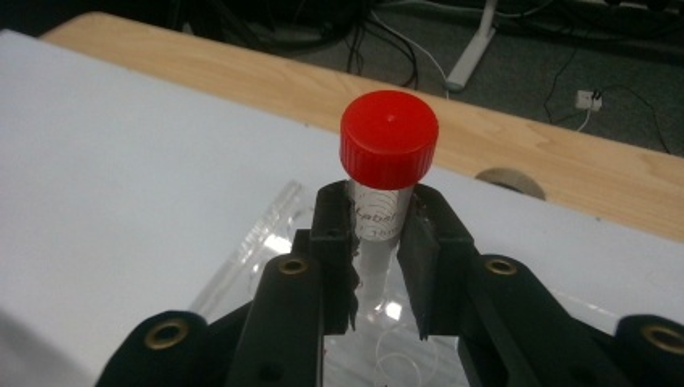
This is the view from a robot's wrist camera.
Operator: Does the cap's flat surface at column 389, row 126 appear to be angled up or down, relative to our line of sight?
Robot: Up.
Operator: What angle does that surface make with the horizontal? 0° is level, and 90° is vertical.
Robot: 6°.
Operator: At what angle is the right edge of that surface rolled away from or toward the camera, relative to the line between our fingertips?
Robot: 0°.
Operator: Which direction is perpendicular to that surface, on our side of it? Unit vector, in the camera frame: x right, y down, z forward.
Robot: (0.01, -0.55, -0.84)
